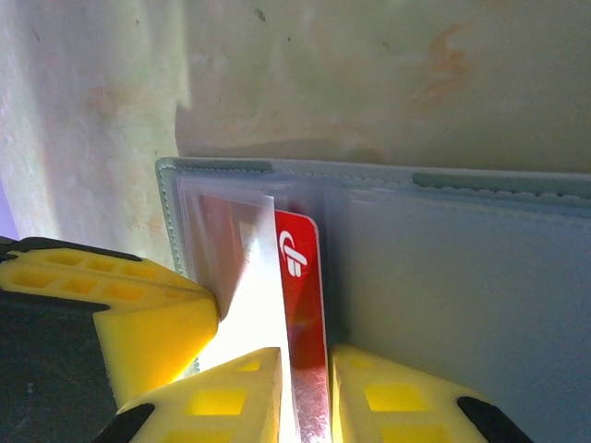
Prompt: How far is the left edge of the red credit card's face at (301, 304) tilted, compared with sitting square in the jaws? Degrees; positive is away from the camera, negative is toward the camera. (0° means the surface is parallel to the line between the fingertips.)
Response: 41

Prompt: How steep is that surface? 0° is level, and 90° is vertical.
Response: 1 degree

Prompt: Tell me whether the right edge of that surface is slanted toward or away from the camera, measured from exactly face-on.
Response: toward

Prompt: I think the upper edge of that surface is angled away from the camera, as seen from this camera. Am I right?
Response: no

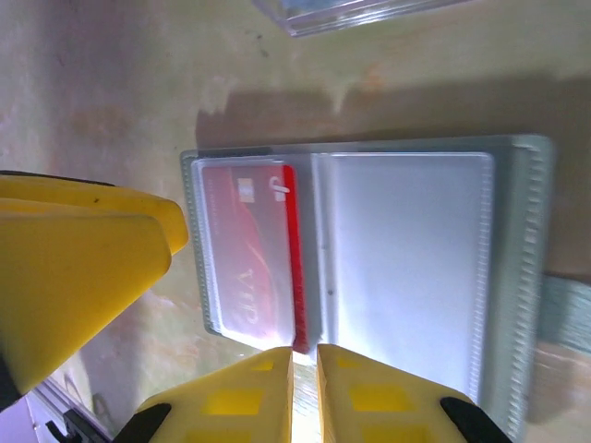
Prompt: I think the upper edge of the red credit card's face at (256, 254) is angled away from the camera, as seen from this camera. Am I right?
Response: no

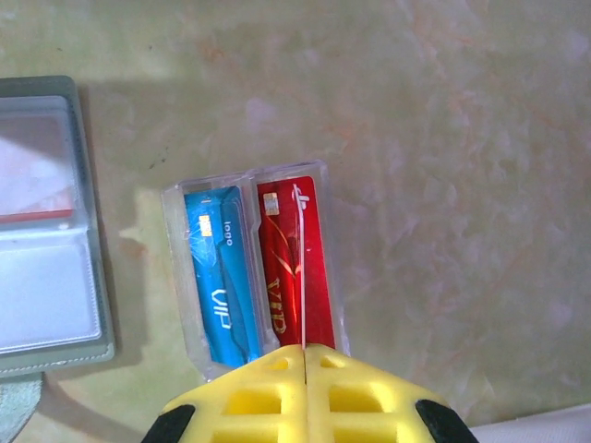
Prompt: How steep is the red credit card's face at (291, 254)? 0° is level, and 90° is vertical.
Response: 24 degrees

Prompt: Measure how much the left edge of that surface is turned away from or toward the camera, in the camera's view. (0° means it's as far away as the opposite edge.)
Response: away by 17 degrees

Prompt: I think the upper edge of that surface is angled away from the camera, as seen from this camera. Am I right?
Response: no

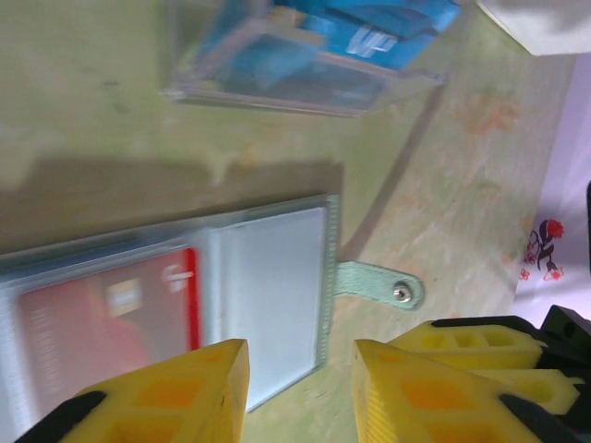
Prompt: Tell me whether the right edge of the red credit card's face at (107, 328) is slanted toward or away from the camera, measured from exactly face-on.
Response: away

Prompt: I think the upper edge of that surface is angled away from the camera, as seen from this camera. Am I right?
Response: no

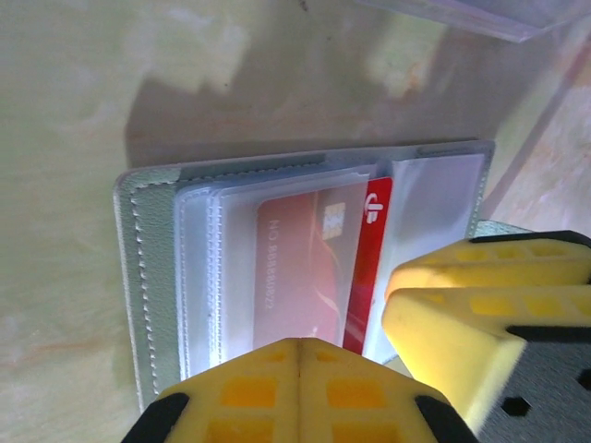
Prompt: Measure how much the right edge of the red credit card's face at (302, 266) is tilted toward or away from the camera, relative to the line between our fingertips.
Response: away by 41 degrees

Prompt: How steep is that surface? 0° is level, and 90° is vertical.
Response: 4 degrees

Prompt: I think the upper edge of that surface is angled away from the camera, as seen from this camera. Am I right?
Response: no

